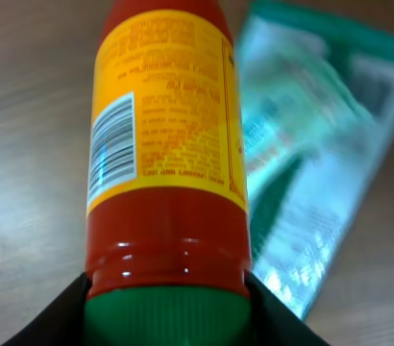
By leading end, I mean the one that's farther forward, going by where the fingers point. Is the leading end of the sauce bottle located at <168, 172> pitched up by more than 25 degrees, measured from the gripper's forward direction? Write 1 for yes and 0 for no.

1

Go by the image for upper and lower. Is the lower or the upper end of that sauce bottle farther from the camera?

The upper end

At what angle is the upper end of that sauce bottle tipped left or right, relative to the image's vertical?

3 degrees left

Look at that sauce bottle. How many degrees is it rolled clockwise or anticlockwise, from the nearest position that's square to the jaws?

5 degrees anticlockwise

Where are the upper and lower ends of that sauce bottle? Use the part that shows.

<159, 0> and <177, 345>

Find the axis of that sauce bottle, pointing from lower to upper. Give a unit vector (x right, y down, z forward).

x=-0.08, y=-0.94, z=0.33

